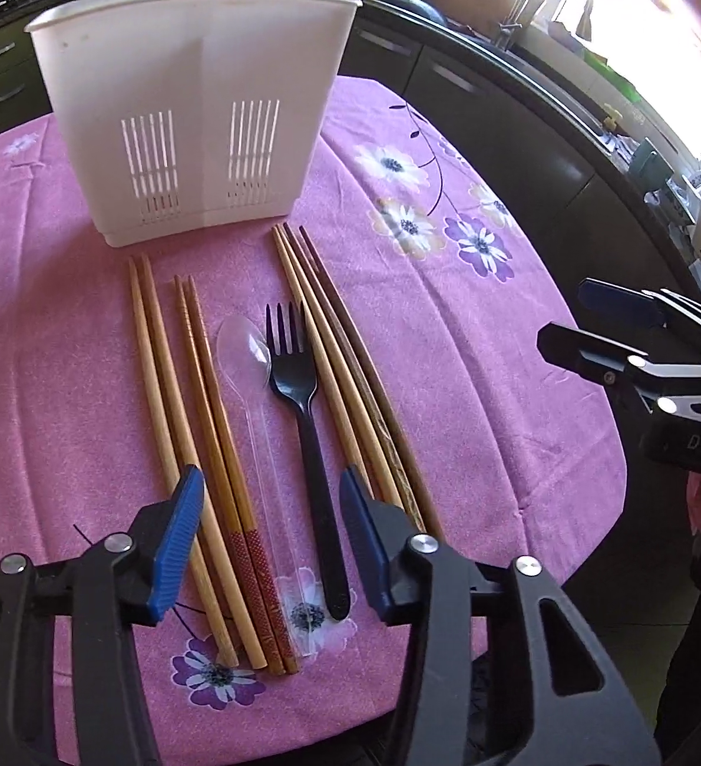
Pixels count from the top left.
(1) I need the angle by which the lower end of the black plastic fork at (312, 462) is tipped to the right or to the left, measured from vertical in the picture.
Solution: 11° right
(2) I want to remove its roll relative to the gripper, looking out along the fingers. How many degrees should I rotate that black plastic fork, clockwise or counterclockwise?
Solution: turn it 12° CW
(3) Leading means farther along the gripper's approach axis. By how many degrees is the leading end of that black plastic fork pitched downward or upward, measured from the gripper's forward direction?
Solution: 58° up
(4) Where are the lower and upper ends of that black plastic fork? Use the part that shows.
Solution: (342, 620) and (278, 302)
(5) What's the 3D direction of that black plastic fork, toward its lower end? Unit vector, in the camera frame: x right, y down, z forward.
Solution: [0.24, 0.94, -0.25]
